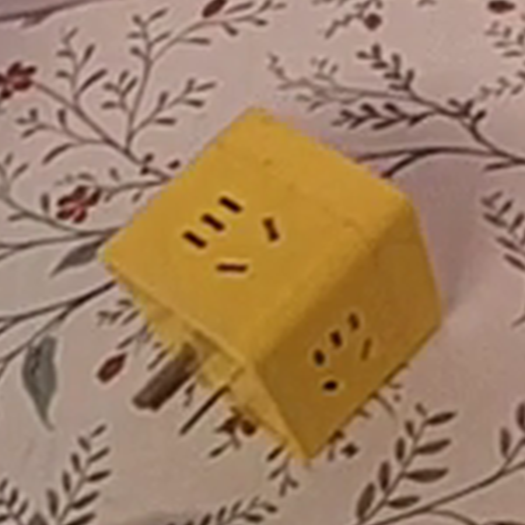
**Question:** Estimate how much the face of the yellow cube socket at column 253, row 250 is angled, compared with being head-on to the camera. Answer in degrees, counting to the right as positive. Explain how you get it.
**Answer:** Normal (right, down, forward): [-0.27, -0.55, -0.79]
Result: -20

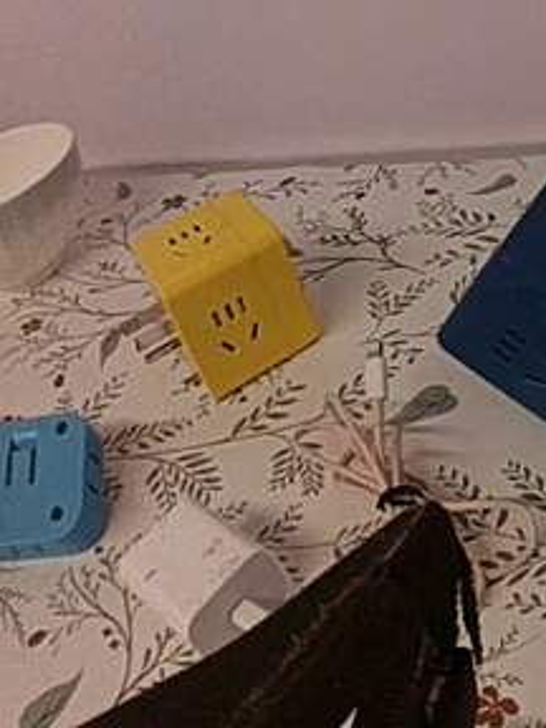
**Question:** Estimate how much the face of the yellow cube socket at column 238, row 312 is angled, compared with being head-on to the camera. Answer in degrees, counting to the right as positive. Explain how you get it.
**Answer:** Normal (right, down, forward): [0.40, 0.43, -0.81]
Result: 23

